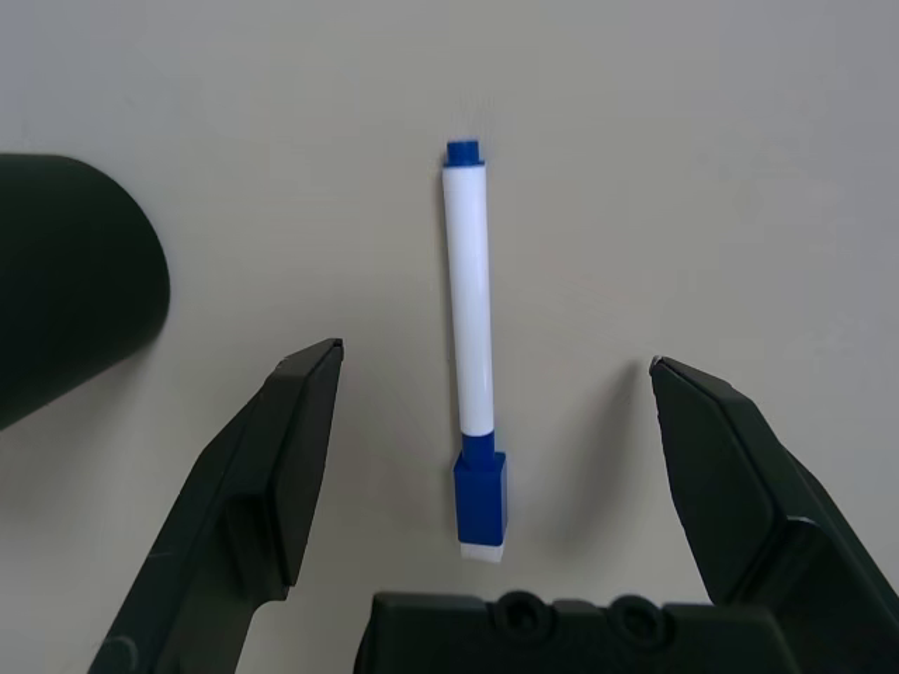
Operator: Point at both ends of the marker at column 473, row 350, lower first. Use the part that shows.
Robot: column 484, row 562 and column 462, row 140
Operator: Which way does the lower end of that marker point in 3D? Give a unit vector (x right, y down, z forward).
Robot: [0.06, 0.96, 0.28]
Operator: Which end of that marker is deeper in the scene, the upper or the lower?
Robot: The lower end.
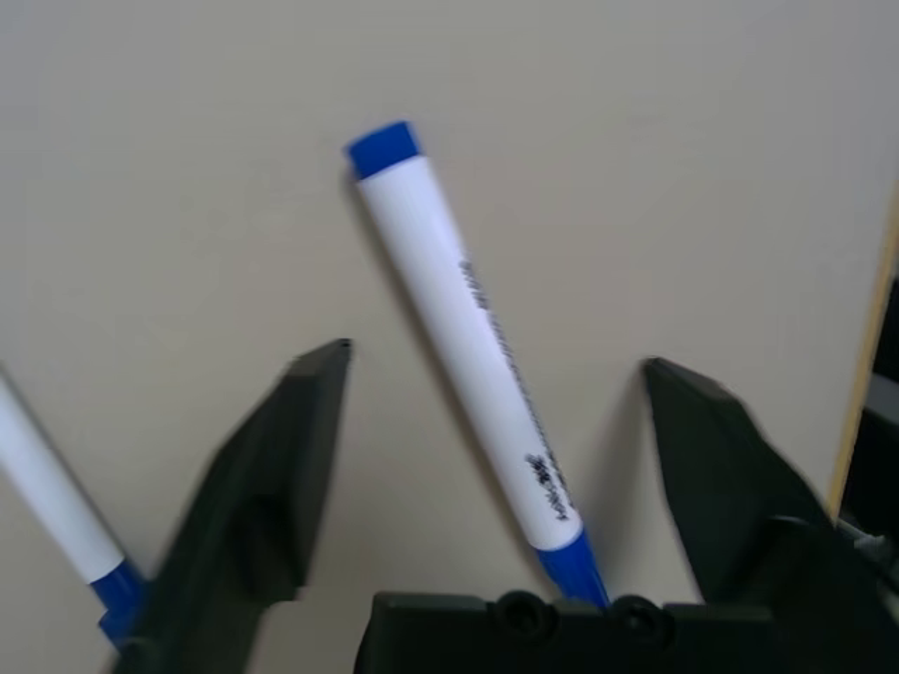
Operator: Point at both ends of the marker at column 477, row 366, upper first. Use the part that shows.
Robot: column 373, row 132 and column 587, row 613
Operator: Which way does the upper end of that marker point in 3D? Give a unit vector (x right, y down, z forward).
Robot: [-0.40, -0.88, -0.25]
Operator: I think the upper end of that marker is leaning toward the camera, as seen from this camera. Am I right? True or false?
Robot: True.
